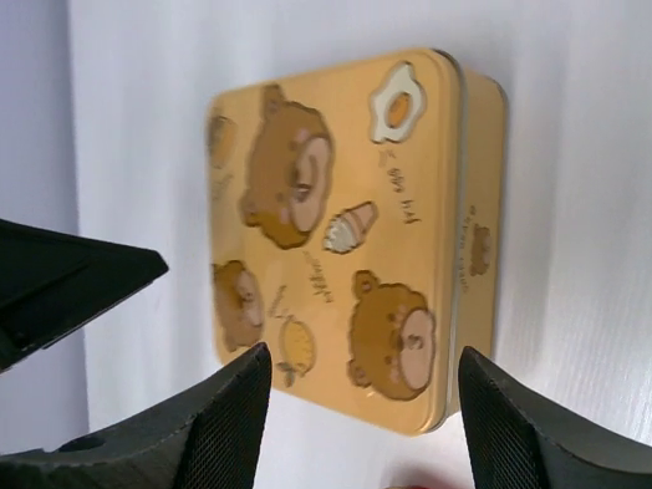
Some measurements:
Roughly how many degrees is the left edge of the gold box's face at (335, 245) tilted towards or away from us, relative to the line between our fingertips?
Away from us by 39°.
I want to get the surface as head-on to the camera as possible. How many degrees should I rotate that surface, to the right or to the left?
Turn it to the right by 43°.
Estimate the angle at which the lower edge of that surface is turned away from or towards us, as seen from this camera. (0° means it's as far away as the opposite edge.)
Away from us by 4°.
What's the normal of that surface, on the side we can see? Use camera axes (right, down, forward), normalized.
x=-0.70, y=0.05, z=-0.71
